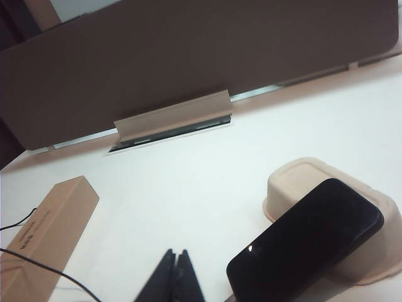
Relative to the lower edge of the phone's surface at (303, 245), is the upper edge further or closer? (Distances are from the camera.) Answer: Further
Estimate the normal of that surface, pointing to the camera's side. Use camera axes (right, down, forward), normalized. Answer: (-0.60, -0.63, -0.49)
